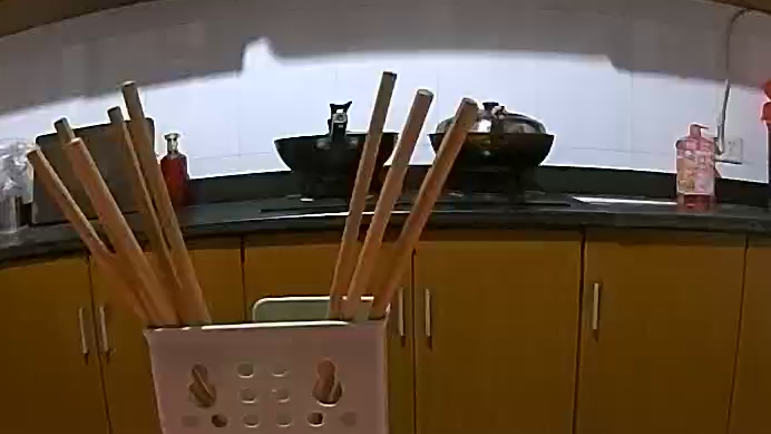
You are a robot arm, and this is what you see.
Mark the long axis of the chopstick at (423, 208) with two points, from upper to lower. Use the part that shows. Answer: (472, 100) and (376, 318)
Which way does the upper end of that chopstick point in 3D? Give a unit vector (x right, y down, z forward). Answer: (0.36, -0.88, -0.30)
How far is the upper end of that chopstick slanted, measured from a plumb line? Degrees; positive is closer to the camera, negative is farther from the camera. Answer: 15
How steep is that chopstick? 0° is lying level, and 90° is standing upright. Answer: 63 degrees.
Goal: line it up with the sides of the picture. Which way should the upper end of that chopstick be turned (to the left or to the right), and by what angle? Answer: Turn it 24 degrees left.
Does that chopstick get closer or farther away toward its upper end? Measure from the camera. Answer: Closer.
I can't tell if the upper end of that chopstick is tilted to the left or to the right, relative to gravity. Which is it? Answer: Right.
